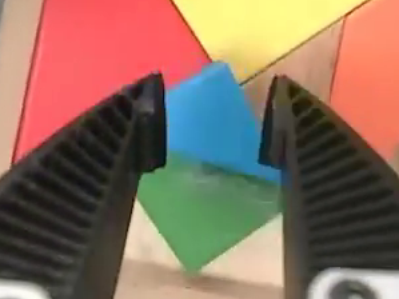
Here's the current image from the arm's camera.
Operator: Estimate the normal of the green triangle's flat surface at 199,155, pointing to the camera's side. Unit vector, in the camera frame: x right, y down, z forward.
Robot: [-0.01, 0.36, -0.93]
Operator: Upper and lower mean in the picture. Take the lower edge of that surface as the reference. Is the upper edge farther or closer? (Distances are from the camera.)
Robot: Closer
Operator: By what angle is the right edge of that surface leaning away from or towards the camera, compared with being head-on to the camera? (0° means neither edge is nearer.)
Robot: 1 deg towards the camera
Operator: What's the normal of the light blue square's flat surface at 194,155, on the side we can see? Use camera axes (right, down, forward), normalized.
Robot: [-0.02, 0.36, -0.93]
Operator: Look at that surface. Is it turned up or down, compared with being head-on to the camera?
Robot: Down
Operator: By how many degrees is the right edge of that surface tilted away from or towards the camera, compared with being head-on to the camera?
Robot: 2 deg towards the camera
